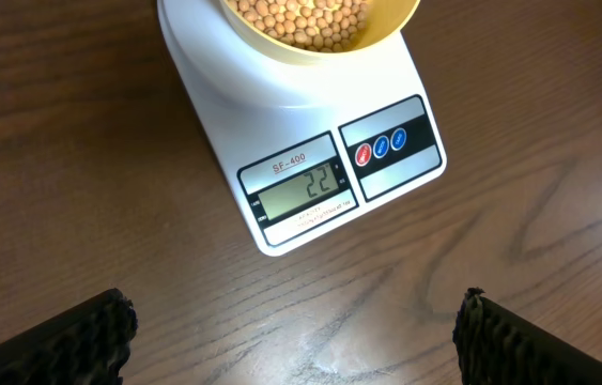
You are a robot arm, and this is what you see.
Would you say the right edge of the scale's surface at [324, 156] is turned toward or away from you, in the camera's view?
Away.
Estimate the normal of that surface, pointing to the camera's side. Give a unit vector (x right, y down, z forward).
x=0.27, y=0.05, z=-0.96
